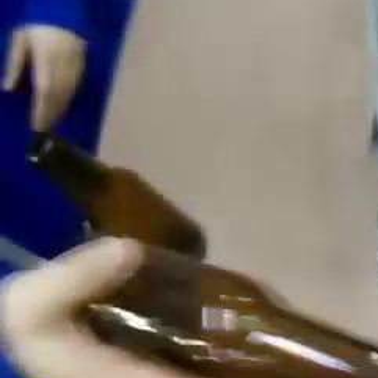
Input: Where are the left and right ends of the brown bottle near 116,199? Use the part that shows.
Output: 28,145 and 207,250
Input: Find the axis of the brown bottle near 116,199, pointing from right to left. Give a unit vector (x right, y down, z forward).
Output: [-0.61, -0.39, -0.69]
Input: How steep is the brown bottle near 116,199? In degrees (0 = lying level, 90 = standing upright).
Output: 85 deg.
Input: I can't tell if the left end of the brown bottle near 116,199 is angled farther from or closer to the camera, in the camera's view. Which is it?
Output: Closer.
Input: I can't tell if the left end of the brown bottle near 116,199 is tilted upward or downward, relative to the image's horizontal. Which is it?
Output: Up.
